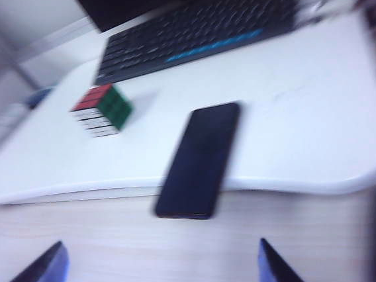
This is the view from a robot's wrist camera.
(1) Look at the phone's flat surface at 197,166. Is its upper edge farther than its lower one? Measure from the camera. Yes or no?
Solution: yes
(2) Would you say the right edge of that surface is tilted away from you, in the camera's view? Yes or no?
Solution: no
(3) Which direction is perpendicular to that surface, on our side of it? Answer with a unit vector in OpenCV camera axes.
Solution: [-0.47, -0.68, -0.55]
